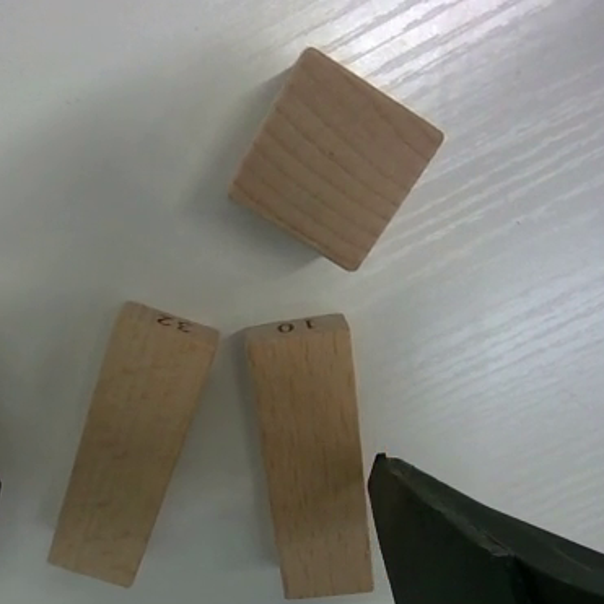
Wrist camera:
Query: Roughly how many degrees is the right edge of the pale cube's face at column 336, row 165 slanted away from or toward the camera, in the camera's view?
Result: away by 7 deg
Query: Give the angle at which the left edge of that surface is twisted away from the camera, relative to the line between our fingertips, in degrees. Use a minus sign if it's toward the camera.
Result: 4
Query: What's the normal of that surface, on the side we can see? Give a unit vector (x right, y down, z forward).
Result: (0.07, 0.26, -0.96)
